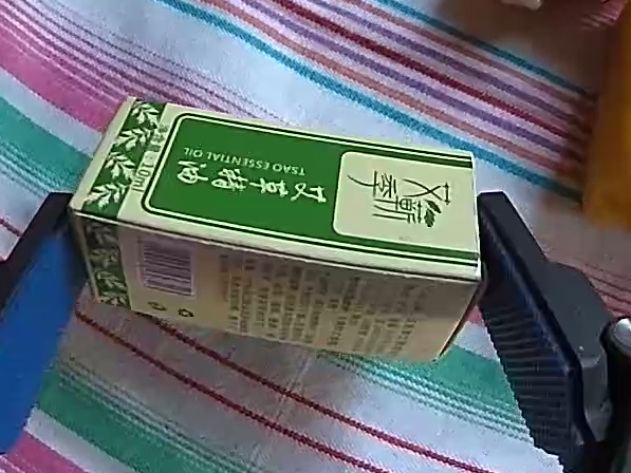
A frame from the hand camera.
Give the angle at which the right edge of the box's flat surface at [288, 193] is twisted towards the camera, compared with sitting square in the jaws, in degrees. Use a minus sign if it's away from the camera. -3
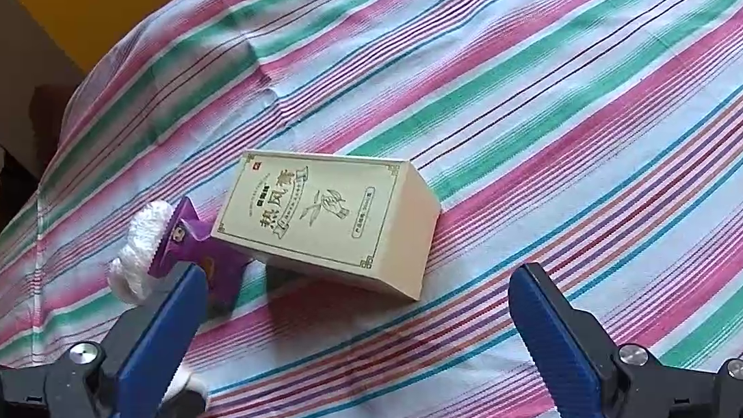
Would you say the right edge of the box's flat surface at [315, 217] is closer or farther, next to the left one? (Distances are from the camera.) Closer.
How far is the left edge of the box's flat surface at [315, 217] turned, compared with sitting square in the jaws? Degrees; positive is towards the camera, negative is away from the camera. -25
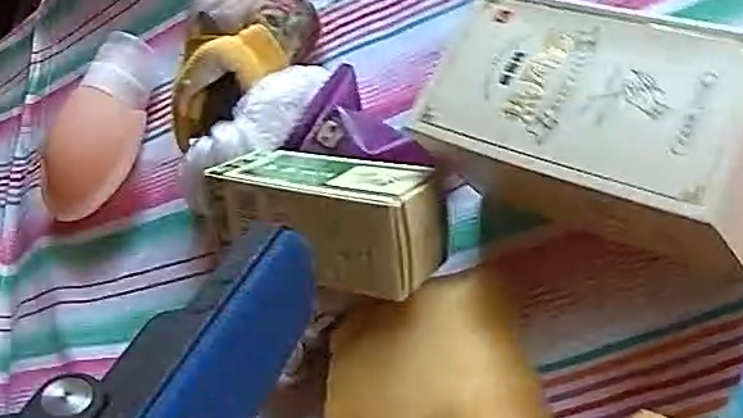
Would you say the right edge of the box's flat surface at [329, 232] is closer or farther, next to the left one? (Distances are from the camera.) Closer.
